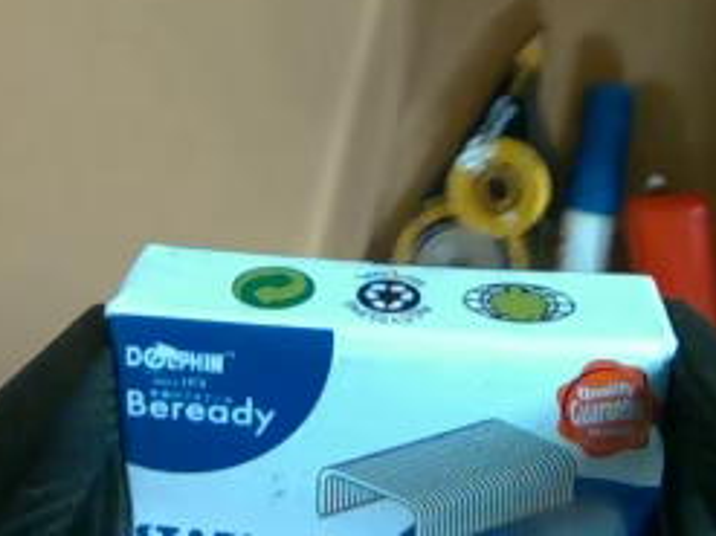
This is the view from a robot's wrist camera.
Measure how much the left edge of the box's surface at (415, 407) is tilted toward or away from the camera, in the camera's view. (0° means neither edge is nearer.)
0°
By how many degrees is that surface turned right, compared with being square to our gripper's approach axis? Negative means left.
-1
